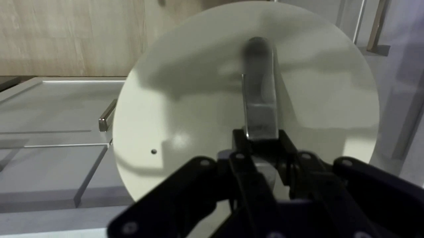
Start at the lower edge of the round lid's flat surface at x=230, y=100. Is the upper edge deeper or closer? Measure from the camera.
Closer.

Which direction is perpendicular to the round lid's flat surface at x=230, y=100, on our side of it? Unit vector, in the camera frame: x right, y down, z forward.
[0.07, 0.29, -0.95]

